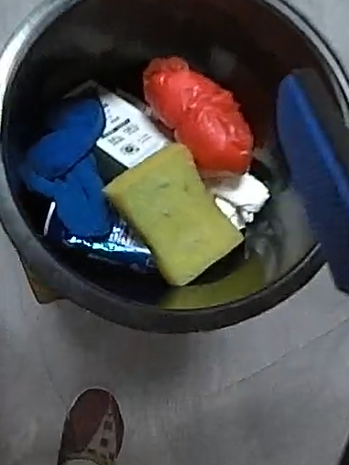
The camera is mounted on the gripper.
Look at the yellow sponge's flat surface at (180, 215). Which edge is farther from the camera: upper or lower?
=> the lower edge
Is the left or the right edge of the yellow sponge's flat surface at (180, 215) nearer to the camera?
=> the left edge
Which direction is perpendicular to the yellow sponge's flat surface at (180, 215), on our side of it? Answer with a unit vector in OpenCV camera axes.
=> x=0.36, y=0.26, z=-0.89
